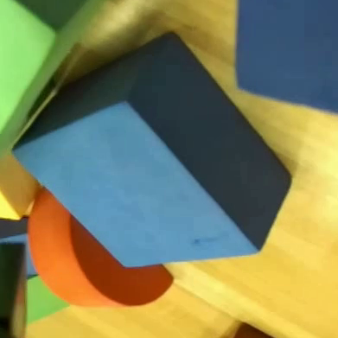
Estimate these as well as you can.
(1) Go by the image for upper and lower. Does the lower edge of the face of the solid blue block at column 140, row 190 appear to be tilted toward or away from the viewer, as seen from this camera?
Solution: Away
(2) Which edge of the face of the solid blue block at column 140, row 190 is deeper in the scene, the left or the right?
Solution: Left
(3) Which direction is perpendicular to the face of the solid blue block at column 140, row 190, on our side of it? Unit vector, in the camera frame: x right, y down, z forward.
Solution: (-0.41, 0.69, -0.60)
